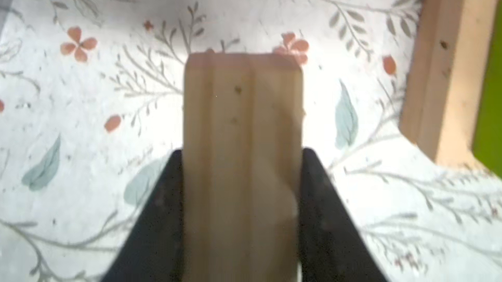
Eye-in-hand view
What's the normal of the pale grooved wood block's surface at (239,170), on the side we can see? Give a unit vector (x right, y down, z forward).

[0.07, 0.37, -0.93]

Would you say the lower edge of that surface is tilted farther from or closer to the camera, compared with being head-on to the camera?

farther from the camera

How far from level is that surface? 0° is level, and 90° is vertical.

8 degrees

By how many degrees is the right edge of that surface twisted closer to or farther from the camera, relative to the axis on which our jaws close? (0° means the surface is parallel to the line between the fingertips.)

2 degrees farther from the camera

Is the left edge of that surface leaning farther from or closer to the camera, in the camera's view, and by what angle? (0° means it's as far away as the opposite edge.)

3 degrees closer to the camera

